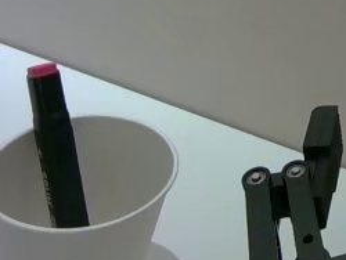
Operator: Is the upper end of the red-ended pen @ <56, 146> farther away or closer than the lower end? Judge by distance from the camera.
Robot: Closer
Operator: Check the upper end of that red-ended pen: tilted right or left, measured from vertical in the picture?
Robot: Left
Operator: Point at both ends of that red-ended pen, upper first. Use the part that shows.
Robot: <40, 65> and <72, 230>
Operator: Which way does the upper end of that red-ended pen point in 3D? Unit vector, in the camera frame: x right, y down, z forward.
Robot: (-0.22, -0.94, -0.28)
